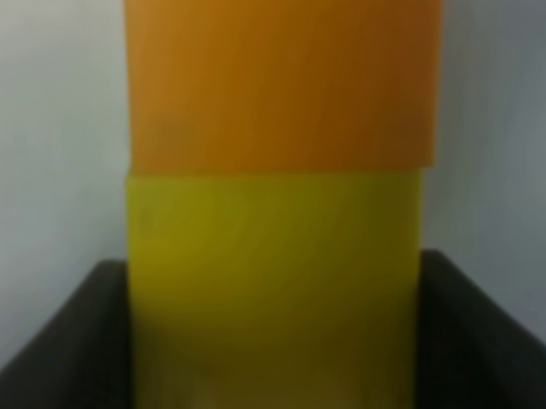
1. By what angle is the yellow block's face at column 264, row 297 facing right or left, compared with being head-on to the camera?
Right by 6 deg
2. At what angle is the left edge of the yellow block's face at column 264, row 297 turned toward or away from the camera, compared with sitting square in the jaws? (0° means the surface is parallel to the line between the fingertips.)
Toward the camera by 1 deg
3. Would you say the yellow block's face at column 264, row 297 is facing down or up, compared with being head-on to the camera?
Down
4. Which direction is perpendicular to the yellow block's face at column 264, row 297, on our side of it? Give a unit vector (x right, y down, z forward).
x=0.10, y=0.29, z=-0.95
